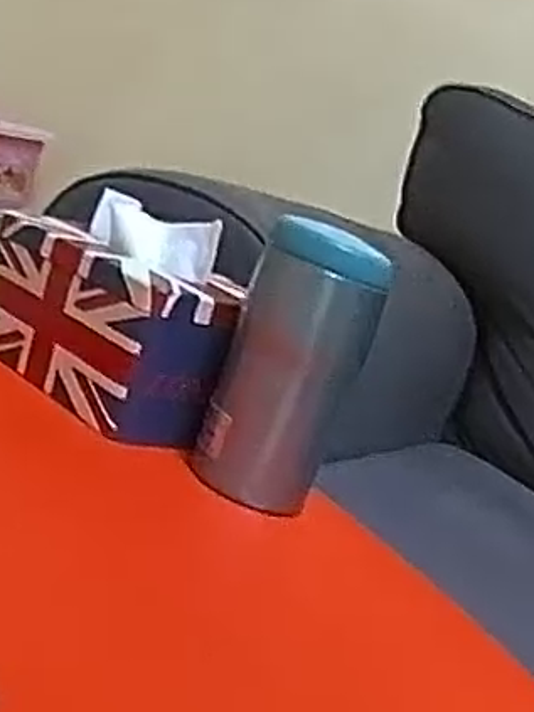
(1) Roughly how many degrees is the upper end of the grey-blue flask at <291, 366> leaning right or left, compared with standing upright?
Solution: 0 degrees
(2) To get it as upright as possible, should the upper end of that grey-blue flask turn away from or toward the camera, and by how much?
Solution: 0 degrees
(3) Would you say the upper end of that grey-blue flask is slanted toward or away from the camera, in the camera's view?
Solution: toward
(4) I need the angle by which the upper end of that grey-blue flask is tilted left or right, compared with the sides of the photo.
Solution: right by 21 degrees
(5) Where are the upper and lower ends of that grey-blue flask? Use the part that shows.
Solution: <342, 229> and <236, 504>
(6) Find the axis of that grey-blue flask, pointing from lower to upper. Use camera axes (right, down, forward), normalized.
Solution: (0.36, -0.91, -0.19)
